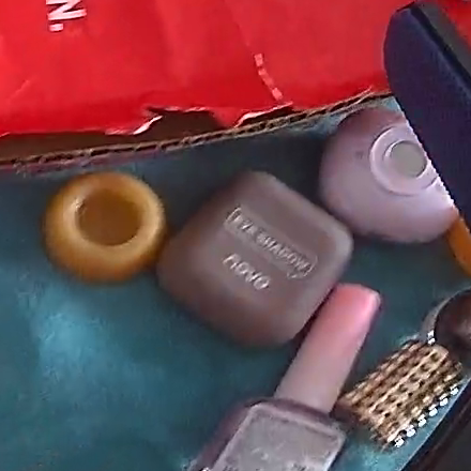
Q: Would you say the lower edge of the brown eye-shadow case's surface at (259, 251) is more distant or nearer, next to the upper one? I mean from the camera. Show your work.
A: Normal (right, down, forward): (0.22, -0.26, -0.94)
Result: nearer
